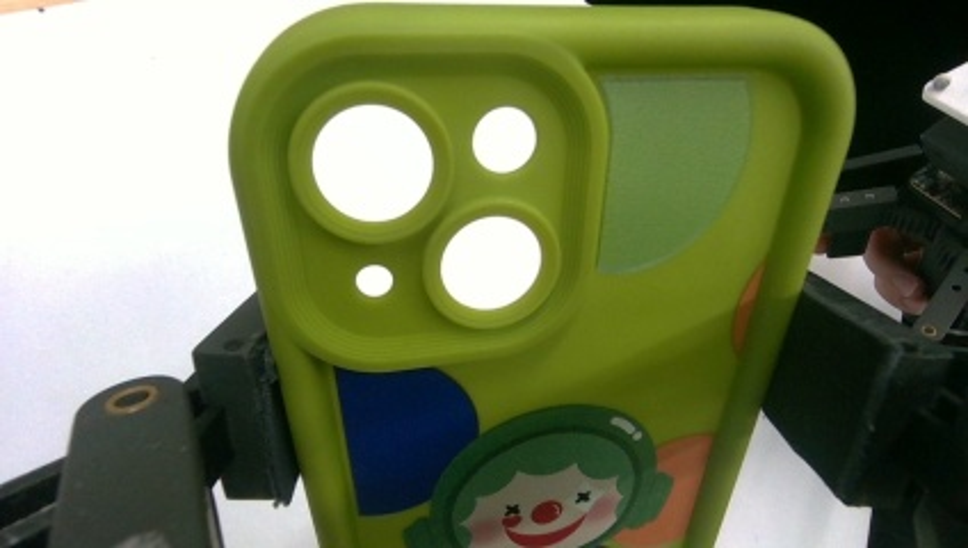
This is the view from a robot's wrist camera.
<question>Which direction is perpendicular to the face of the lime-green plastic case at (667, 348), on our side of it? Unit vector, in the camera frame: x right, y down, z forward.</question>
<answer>[0.19, 0.42, -0.89]</answer>
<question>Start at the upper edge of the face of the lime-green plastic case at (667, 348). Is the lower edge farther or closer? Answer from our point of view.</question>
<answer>Farther.</answer>
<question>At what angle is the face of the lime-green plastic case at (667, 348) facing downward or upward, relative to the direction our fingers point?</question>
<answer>Downward by 8 degrees.</answer>
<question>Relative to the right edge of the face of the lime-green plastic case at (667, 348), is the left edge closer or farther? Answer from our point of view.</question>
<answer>Closer.</answer>
